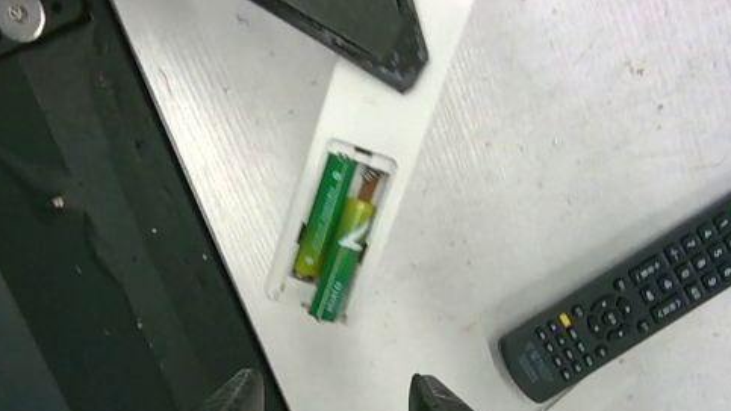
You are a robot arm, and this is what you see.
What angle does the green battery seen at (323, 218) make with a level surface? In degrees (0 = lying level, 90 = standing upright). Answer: 7 degrees
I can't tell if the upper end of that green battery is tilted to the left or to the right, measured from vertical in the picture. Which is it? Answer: right
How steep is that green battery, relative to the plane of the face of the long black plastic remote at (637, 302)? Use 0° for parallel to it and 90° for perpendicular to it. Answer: 11 degrees
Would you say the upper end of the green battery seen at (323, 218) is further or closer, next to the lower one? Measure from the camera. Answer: closer
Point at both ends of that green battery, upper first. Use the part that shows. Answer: (344, 155) and (303, 278)
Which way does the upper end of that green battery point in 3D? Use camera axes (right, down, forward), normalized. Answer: [0.33, -0.93, -0.16]
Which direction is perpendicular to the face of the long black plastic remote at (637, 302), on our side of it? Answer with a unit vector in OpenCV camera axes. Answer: [0.03, -0.03, -1.00]
